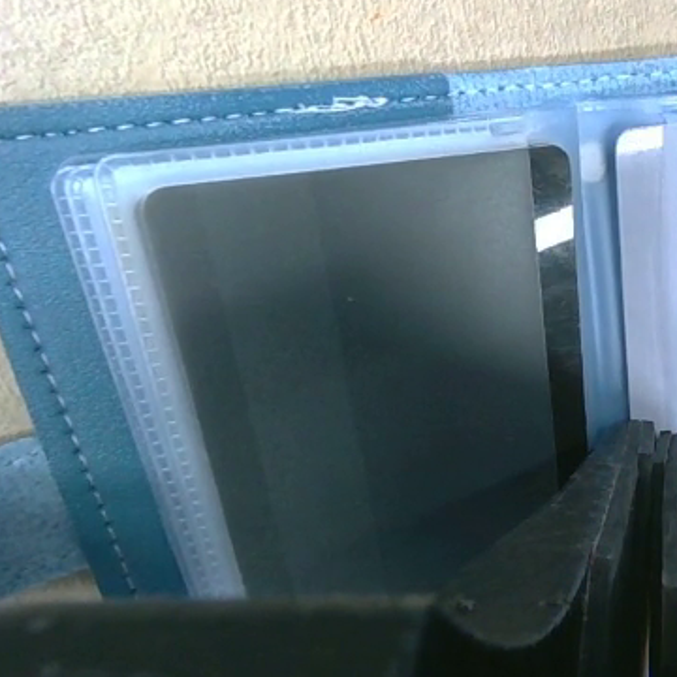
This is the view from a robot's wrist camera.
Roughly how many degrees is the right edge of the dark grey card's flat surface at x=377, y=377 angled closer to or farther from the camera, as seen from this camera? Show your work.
Normal (right, down, forward): x=0.09, y=0.31, z=-0.95
Result: Farther from the camera by 8°
